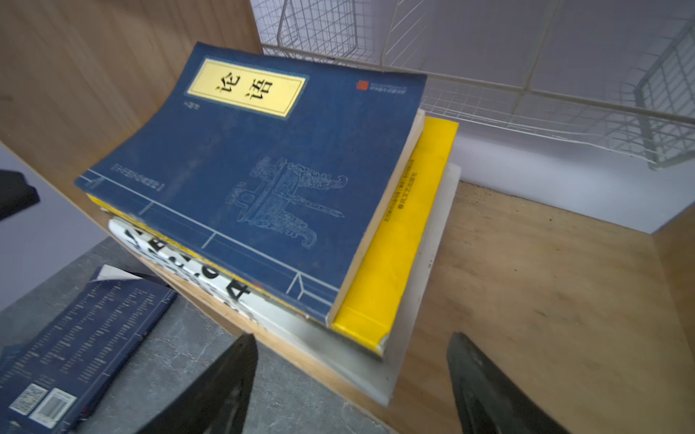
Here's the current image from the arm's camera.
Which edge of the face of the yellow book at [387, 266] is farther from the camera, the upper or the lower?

The upper edge.

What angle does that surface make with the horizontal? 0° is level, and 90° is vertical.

6°.

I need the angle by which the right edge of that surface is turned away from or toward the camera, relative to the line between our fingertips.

Toward the camera by 5°.

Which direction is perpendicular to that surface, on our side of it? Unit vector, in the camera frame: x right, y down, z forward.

(-0.09, -0.58, -0.81)

